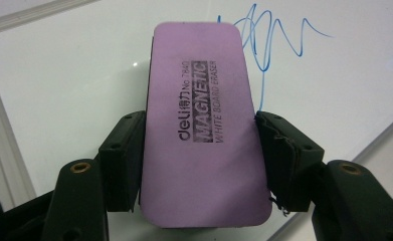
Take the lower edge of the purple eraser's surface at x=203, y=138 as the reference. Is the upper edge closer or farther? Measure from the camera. Farther.
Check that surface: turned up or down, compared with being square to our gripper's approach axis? Up.
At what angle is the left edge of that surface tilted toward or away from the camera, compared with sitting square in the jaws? 2° toward.
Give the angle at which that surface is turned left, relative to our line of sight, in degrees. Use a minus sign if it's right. -8
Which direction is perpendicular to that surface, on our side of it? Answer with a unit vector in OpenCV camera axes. x=0.10, y=-0.41, z=-0.91
